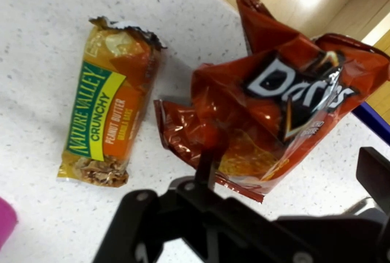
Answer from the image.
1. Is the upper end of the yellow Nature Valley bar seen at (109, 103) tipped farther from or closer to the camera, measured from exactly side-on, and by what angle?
Closer by 30°
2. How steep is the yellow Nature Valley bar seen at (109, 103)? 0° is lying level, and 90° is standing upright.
1°
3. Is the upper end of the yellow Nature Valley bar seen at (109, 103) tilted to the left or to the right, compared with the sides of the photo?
Right
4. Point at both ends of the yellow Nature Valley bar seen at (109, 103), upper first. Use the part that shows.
(127, 21) and (90, 184)
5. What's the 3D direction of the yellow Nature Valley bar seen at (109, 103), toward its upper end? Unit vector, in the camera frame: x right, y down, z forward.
[0.33, -0.82, -0.48]
